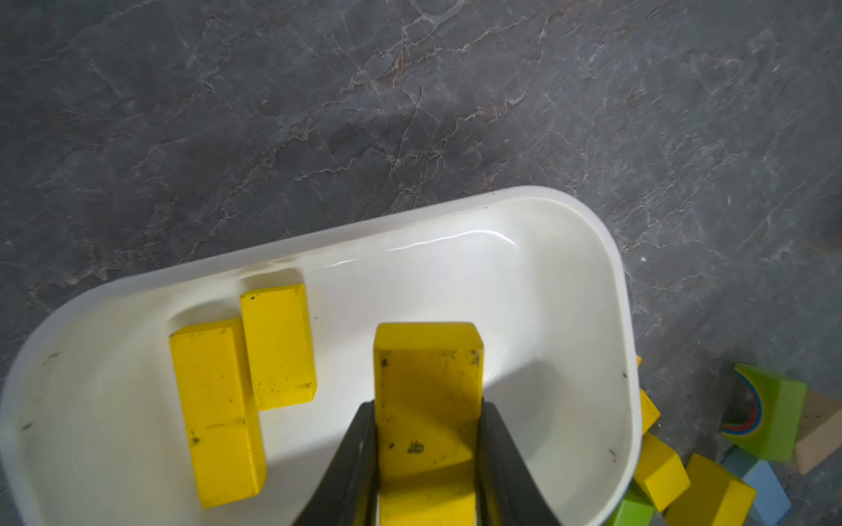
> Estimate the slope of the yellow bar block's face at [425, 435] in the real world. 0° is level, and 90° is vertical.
8 degrees
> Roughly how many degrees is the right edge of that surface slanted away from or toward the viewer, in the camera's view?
away from the viewer by 4 degrees
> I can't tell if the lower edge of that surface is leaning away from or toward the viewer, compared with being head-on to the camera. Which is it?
away from the viewer
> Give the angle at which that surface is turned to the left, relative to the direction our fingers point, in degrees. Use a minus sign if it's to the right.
-3
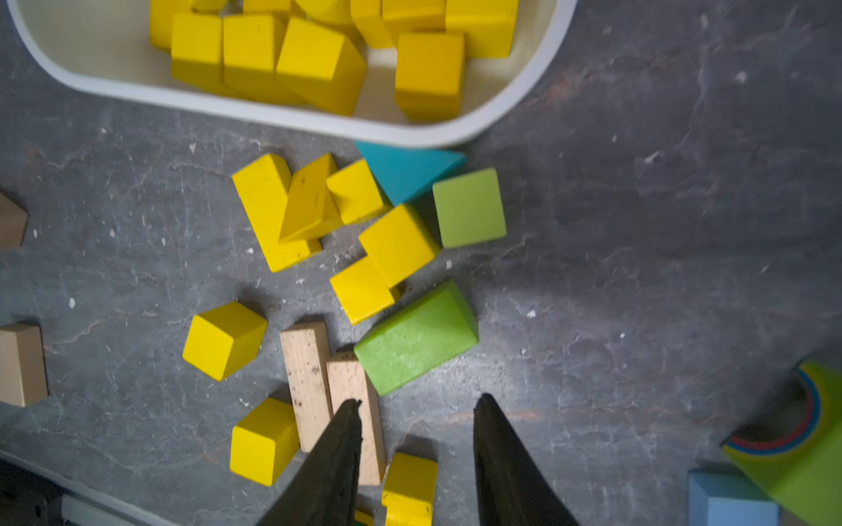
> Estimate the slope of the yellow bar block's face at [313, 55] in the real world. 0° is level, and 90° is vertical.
2 degrees
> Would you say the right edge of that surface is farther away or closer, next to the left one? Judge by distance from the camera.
closer
